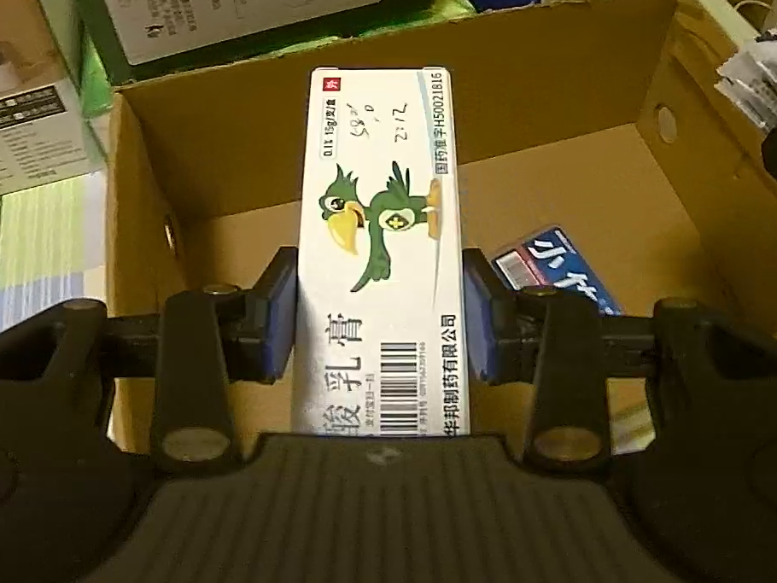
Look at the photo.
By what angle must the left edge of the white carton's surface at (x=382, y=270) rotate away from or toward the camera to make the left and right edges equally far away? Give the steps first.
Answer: Normal (right, down, forward): (0.02, -0.31, -0.95)
Result: turn it away from the camera by 1°
